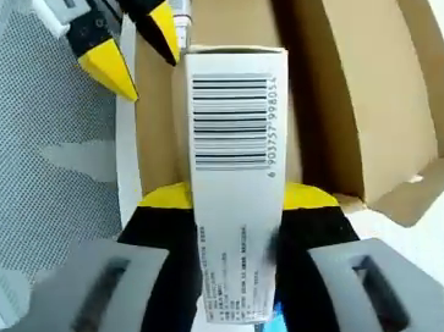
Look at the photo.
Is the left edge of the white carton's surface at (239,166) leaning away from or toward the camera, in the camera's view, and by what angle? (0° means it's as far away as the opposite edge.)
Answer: 4 degrees toward.
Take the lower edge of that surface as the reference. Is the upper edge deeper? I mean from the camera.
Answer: Nope.
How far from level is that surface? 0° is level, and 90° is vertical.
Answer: 19 degrees.
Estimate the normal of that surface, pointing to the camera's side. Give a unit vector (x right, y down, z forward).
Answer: (0.00, 0.32, -0.95)
